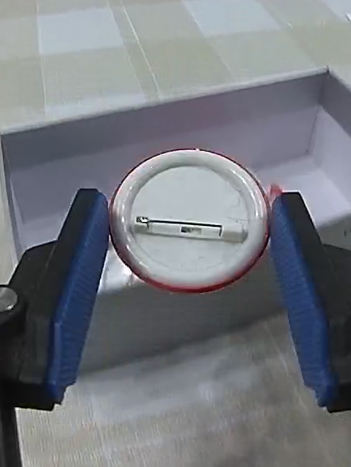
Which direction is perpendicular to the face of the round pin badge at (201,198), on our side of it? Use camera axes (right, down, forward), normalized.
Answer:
(-0.04, -0.41, -0.91)
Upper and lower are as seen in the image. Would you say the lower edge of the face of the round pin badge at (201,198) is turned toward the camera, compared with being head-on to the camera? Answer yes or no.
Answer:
yes
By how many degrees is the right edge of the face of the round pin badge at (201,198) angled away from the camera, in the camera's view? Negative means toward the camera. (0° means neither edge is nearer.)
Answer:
0
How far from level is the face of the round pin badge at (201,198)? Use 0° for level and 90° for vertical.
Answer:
15°
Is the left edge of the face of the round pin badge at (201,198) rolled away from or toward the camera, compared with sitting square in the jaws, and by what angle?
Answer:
away from the camera by 2°
